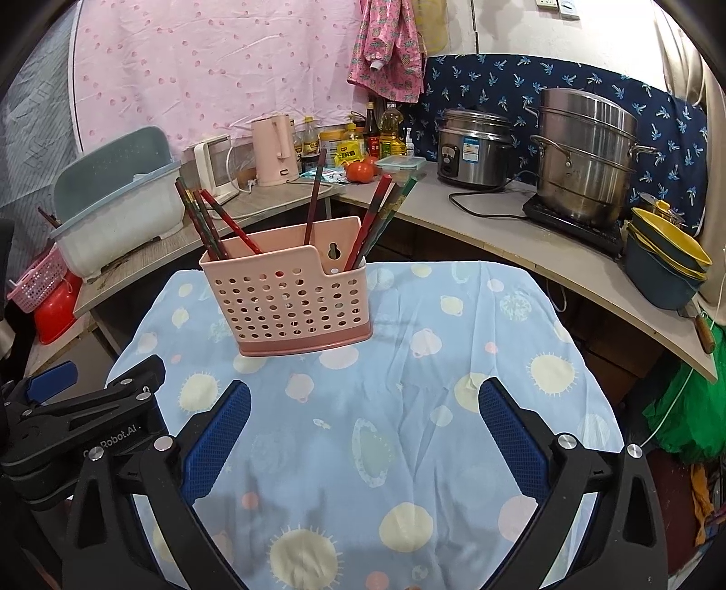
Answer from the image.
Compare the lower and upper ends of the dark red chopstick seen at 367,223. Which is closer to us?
upper

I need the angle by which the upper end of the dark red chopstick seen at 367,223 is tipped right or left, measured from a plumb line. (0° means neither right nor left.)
23 degrees right

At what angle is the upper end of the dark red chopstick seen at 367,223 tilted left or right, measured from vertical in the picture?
24 degrees right

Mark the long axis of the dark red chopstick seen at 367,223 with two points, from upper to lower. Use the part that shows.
388,174 and 346,272

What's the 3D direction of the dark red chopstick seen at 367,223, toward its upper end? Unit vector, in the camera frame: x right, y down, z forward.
x=0.31, y=-0.57, z=-0.76

